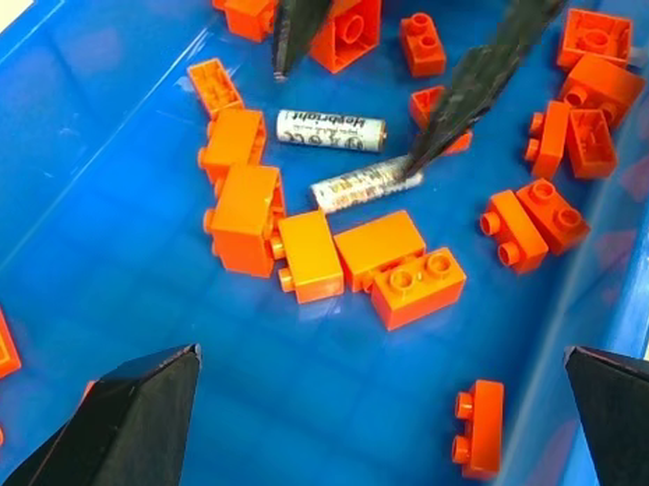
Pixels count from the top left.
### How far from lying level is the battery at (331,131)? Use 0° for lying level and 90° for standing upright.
6°

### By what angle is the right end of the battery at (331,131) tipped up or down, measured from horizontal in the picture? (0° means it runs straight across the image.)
down by 6°

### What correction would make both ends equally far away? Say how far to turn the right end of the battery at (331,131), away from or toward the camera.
turn it away from the camera by 14°

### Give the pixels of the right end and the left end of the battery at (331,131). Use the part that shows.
(385,136) and (276,125)

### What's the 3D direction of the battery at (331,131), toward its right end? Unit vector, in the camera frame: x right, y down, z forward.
[0.96, 0.13, -0.24]

